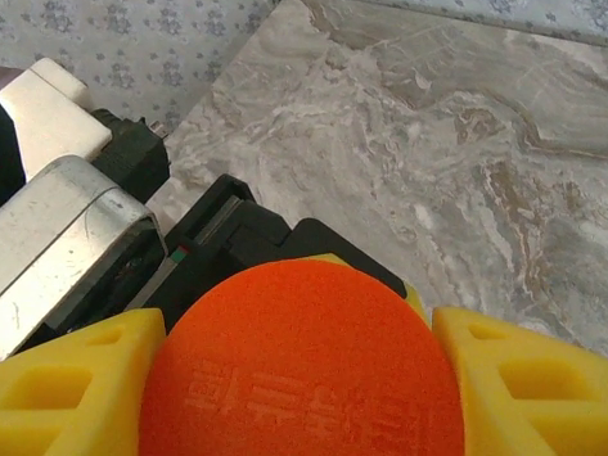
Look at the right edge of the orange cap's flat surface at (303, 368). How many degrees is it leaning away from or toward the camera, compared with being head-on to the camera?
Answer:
1 degree away
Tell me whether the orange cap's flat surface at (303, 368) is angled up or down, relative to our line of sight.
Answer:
Up
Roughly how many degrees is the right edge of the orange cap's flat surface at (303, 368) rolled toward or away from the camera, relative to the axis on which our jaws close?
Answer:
0 degrees
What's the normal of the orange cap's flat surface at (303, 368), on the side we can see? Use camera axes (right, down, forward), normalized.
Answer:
[0.01, -0.44, -0.90]
